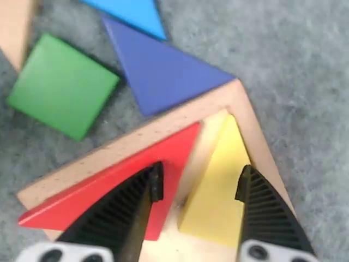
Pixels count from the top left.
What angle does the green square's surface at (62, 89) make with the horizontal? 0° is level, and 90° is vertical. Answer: 1 degree
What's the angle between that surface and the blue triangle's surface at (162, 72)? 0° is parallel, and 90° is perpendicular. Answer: 3 degrees
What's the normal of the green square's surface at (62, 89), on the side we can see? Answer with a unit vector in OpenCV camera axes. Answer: x=0.13, y=0.25, z=-0.96
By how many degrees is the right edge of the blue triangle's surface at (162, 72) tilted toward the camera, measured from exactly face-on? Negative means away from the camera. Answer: -5
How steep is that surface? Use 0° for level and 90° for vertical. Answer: 2 degrees
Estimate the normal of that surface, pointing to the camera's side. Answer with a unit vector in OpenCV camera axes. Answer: x=0.13, y=0.21, z=-0.97
